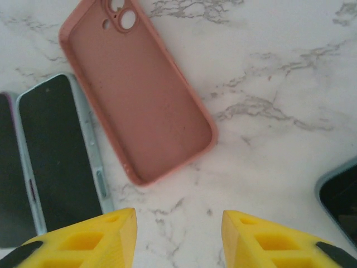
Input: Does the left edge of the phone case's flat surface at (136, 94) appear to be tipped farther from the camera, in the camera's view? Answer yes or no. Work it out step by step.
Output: Normal (right, down, forward): x=-0.36, y=0.03, z=-0.93
Result: yes
